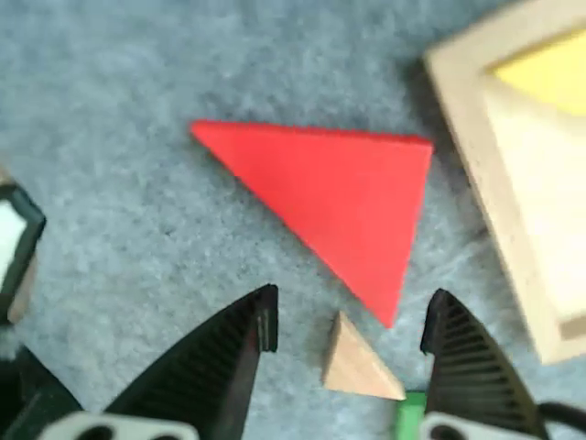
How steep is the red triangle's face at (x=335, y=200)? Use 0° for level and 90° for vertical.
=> 1°.
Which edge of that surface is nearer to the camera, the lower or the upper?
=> The upper edge.
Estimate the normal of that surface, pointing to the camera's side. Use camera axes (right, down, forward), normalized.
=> (-0.07, 0.46, -0.88)
